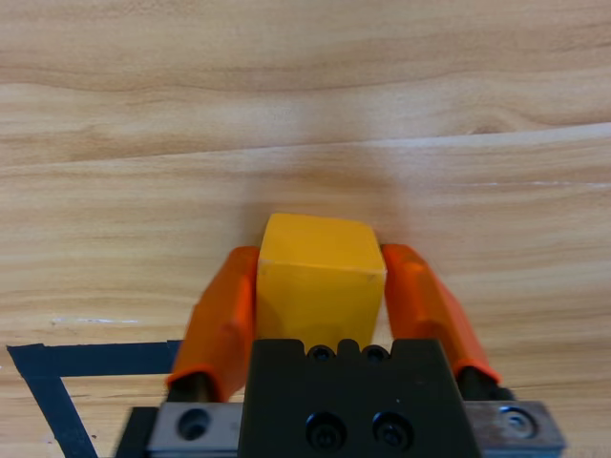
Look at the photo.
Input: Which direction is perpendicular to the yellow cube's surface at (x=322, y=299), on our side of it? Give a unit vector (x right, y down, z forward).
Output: [-0.01, 0.40, -0.92]
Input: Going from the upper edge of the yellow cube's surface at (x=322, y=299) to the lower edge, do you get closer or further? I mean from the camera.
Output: further
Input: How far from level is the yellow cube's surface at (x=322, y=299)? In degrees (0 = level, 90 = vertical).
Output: 3°
